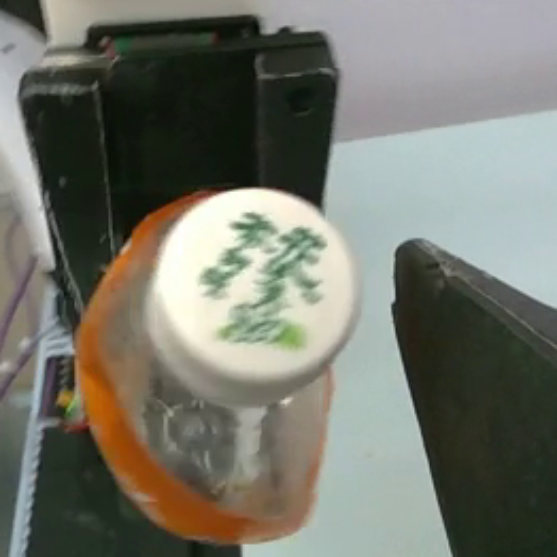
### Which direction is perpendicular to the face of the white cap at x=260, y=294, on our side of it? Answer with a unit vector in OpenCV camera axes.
[0.07, -0.25, -0.96]

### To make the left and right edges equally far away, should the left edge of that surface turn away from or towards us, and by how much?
Turn it 3 degrees away from us

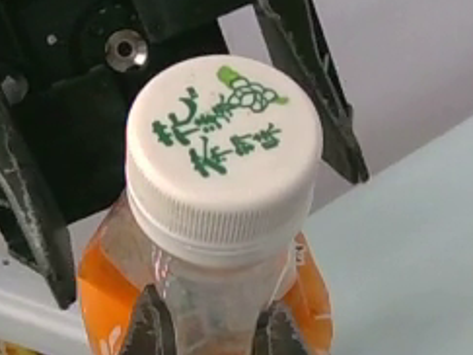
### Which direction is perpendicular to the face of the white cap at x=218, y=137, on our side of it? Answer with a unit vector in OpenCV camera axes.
[0.00, -0.55, -0.84]

